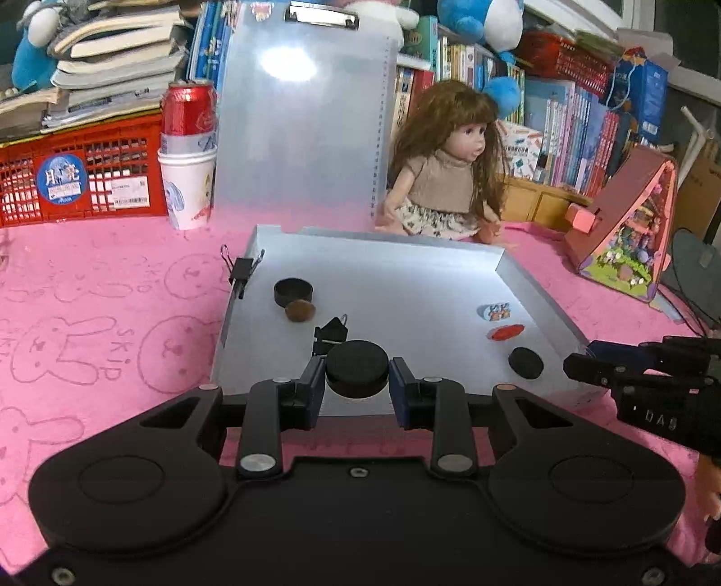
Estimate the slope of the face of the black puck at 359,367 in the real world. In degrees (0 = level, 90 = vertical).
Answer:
10 deg
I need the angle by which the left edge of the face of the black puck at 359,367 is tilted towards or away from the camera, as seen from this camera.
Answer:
away from the camera by 2 deg
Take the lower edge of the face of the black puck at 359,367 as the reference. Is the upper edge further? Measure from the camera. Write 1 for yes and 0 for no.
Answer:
1
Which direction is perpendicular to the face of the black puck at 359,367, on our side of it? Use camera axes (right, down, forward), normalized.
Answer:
x=-0.02, y=-0.83, z=-0.56
